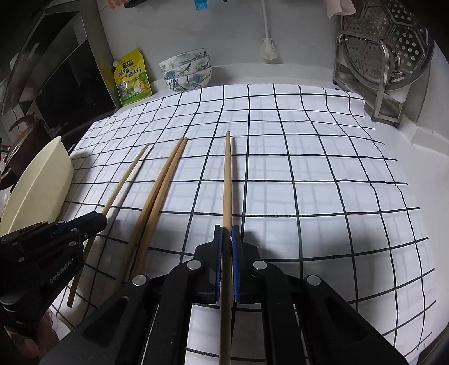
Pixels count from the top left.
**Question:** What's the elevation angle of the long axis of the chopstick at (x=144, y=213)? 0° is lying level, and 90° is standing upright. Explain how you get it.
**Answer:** Ends: upper (x=182, y=137); lower (x=117, y=292)
Axis, lower to upper (right, down, forward): [0.18, -0.77, 0.62]
Up: [-0.16, -0.64, -0.75]
Result: 0 degrees

